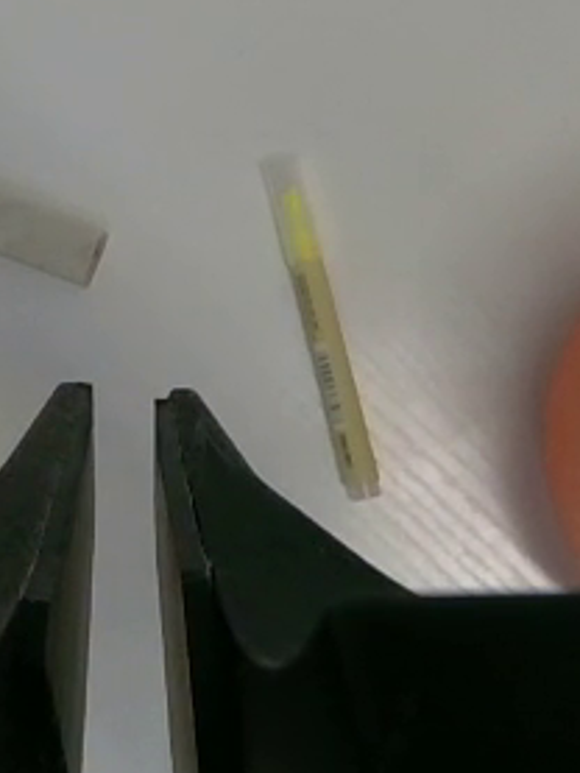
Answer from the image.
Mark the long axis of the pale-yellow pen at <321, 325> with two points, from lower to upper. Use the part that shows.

<364, 499> and <278, 156>

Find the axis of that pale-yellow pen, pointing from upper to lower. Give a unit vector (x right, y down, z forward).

(0.23, 0.97, -0.12)

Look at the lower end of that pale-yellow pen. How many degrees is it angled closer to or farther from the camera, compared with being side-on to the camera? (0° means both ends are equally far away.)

10 degrees closer

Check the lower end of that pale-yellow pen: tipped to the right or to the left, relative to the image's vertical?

Right

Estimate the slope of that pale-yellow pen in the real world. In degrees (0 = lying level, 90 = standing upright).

2 degrees

